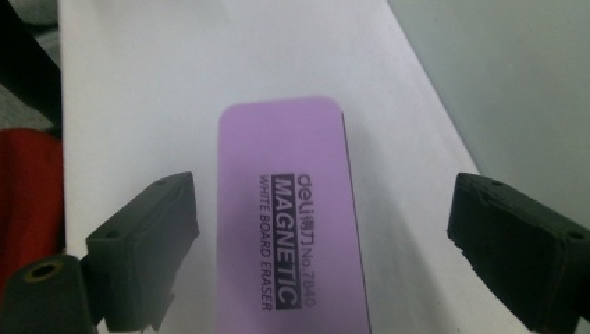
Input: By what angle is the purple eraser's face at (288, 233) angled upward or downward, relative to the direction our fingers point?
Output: upward by 38 degrees
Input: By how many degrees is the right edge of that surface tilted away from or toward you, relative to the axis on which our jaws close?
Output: toward me by 4 degrees
